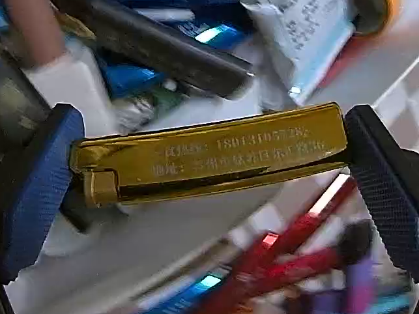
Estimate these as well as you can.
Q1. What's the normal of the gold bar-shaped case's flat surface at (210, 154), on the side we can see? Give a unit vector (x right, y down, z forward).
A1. [-0.01, -0.27, -0.96]

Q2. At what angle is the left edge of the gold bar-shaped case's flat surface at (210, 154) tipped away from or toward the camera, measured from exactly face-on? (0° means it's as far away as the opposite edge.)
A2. 0 degrees

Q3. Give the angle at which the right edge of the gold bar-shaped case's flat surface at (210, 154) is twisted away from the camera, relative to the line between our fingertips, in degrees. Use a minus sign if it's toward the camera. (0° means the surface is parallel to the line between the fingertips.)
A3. 0

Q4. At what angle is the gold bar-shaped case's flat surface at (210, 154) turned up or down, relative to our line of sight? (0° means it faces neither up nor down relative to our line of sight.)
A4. Up by 16 degrees

